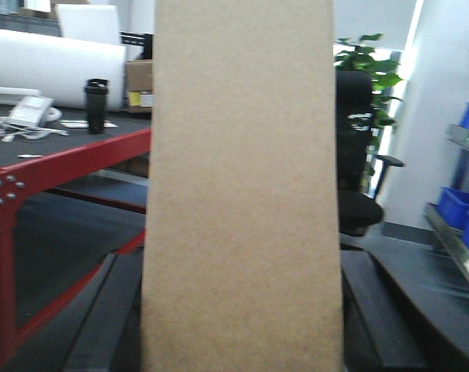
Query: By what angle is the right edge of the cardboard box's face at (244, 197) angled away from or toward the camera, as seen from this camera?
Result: 2 degrees away.
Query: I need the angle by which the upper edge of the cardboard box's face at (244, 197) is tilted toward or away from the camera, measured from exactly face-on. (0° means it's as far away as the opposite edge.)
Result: 3 degrees away.
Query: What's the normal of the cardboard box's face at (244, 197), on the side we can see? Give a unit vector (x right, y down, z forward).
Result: x=0.01, y=-0.08, z=-1.00
